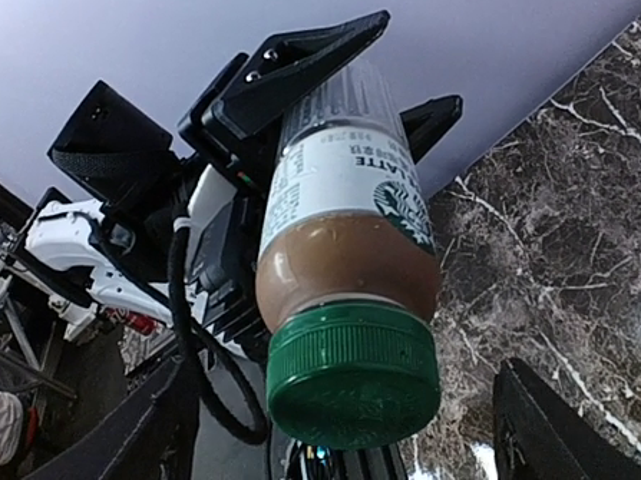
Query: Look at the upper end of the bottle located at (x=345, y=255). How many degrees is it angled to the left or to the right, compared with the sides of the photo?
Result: 1 deg to the left.
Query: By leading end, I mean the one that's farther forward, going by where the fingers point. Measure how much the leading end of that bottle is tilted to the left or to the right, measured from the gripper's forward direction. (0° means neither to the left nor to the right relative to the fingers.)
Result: 1 deg to the left.
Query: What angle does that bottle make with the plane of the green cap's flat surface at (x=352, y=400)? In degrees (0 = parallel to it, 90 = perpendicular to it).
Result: 76 deg.
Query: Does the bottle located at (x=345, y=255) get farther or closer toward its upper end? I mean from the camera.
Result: Farther.
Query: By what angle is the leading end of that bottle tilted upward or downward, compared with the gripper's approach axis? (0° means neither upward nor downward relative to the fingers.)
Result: 11 deg upward.
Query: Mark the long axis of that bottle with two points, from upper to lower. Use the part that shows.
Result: (x=341, y=61) and (x=350, y=449)
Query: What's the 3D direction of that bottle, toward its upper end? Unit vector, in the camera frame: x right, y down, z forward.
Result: (0.02, -0.75, 0.66)
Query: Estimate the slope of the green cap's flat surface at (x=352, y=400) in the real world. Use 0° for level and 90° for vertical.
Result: 79 deg.
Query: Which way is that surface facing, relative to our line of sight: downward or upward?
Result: Downward.
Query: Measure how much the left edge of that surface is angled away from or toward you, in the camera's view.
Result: 0 deg.
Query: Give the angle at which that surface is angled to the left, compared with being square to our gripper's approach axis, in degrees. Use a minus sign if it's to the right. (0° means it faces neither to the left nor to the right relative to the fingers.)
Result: 0
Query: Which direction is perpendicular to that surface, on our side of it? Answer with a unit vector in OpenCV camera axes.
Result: (-0.05, 0.56, -0.83)
